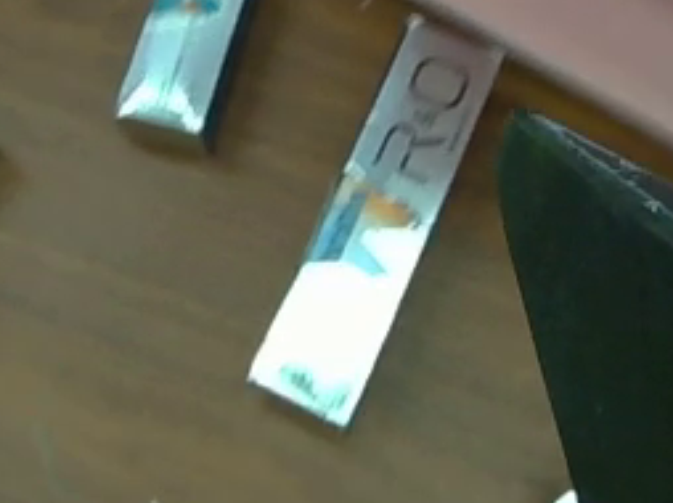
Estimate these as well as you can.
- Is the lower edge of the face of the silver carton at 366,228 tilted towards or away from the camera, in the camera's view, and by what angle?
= Towards by 16°.
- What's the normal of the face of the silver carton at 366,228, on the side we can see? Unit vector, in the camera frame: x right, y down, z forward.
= (-0.04, -0.26, -0.97)
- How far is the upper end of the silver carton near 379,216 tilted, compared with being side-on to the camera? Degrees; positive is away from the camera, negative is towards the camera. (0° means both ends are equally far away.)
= 16
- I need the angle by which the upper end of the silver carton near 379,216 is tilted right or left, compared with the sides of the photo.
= Right by 23°.
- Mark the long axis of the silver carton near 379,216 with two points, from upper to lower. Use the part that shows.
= 457,32 and 298,406
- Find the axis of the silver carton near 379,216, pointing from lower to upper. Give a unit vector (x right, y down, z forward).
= (0.40, -0.89, 0.22)
